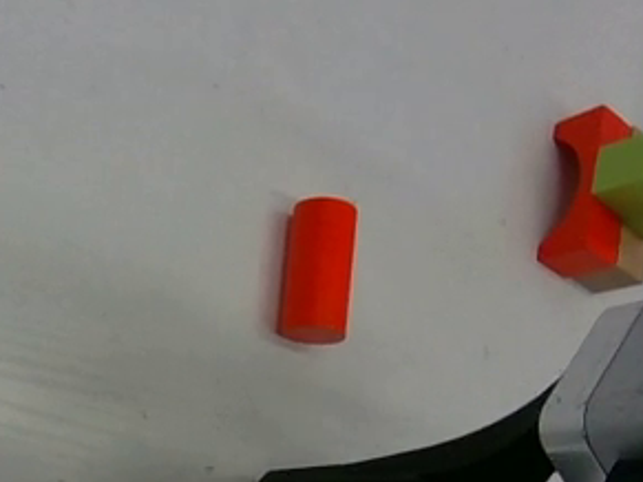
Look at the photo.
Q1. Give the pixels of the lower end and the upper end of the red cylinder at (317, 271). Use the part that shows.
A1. (313, 342) and (322, 198)

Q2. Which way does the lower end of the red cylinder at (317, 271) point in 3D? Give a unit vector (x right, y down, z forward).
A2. (-0.03, 0.92, -0.39)

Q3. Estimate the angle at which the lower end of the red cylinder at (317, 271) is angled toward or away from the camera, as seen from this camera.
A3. toward by 21 deg

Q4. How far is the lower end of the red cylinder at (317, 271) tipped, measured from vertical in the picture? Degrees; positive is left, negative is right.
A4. 4

